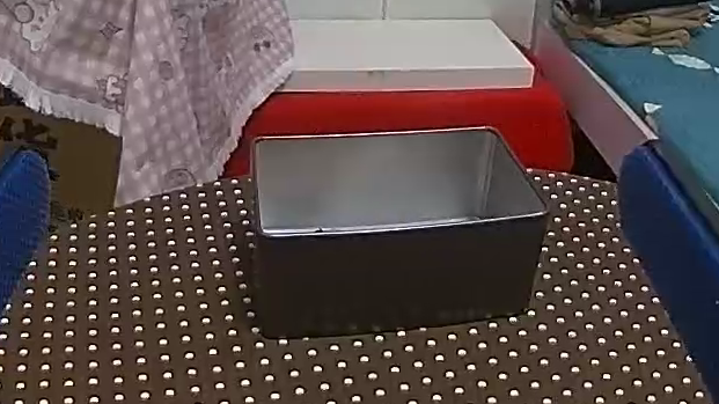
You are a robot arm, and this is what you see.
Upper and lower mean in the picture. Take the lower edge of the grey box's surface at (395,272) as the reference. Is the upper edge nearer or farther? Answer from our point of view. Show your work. Normal (right, down, forward): [0.17, 0.56, -0.81]
Result: Nearer.
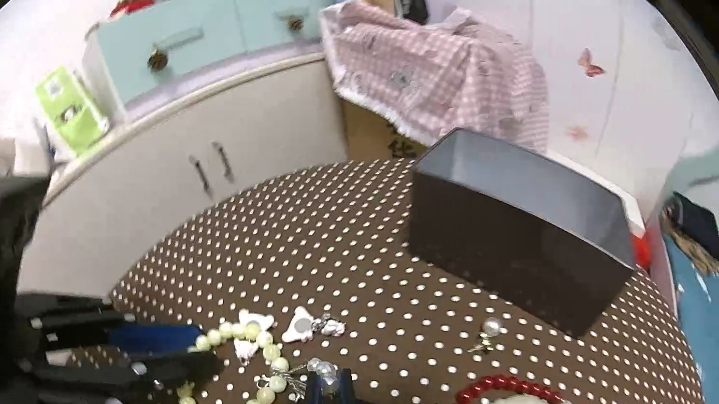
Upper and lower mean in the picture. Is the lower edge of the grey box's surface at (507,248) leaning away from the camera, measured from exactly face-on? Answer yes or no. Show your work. Normal (right, down, forward): [-0.55, 0.51, -0.66]
Result: Yes.
